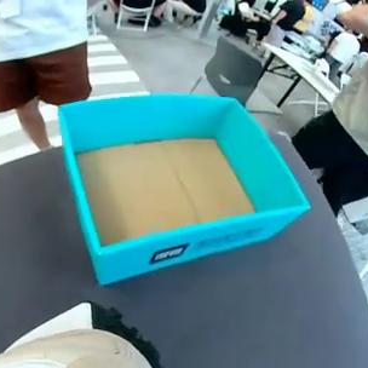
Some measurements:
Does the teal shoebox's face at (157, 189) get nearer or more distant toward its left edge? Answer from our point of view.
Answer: Nearer
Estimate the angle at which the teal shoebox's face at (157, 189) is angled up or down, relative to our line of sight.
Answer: 36° up
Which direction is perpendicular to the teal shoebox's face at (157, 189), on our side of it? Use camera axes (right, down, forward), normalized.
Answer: (0.29, -0.59, -0.76)
